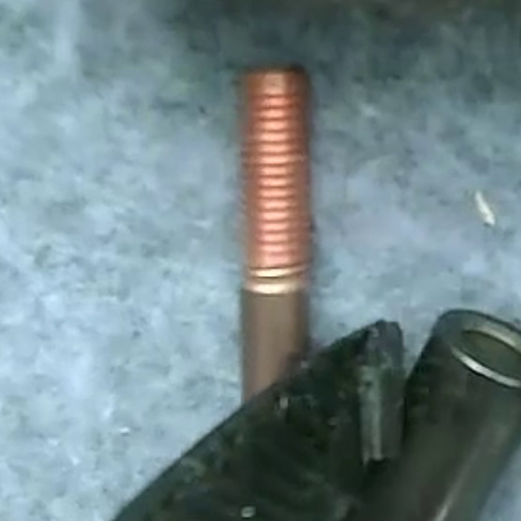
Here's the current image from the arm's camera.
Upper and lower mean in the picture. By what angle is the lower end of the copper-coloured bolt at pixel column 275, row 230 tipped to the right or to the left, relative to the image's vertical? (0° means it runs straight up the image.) right by 1 degree
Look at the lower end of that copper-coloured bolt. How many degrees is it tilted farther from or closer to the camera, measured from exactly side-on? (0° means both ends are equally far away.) farther by 14 degrees
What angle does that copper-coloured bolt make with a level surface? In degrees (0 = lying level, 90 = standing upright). 4 degrees
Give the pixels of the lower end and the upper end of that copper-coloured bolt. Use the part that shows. column 276, row 396 and column 273, row 67
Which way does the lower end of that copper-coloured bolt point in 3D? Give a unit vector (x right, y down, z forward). x=0.02, y=0.96, z=0.27
